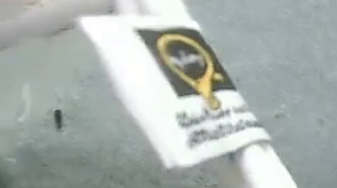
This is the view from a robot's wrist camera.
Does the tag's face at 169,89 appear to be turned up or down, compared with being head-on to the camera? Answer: Up
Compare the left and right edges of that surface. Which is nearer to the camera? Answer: Left
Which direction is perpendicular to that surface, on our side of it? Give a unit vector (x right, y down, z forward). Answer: (0.30, -0.50, -0.82)
